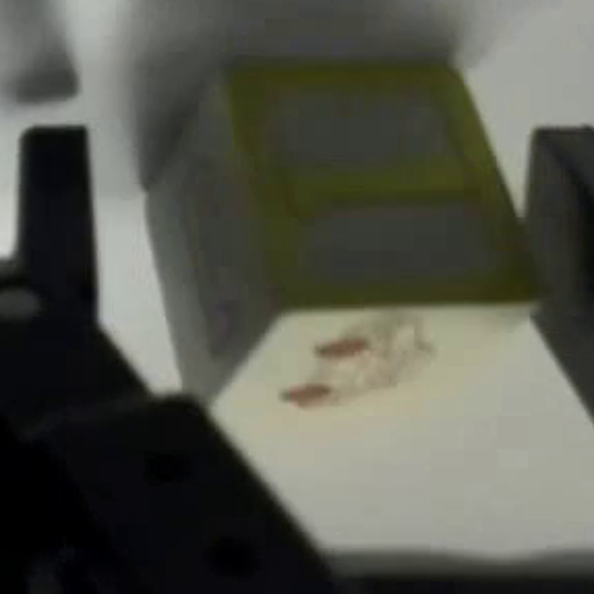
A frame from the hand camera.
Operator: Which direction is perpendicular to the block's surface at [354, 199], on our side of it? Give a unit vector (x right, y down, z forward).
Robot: (0.29, -0.51, -0.81)
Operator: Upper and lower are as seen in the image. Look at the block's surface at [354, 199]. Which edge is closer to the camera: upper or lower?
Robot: the lower edge
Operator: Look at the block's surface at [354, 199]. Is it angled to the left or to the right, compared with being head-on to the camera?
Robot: to the right
